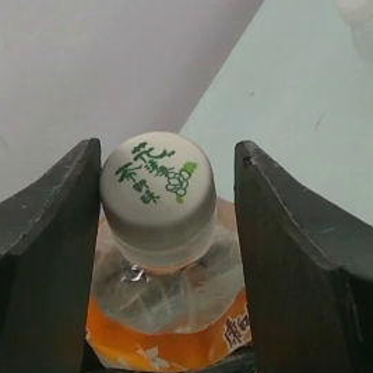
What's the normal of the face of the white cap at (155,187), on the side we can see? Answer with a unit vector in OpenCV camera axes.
(-0.01, -0.45, -0.89)

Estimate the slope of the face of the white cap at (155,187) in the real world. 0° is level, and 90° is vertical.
42 degrees.

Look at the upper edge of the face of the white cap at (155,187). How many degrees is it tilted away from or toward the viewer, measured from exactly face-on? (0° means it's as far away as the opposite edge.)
27 degrees away.

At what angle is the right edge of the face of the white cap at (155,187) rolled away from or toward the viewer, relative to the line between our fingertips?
1 degree toward.

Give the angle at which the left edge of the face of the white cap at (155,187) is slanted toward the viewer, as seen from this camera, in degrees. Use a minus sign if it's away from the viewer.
-3

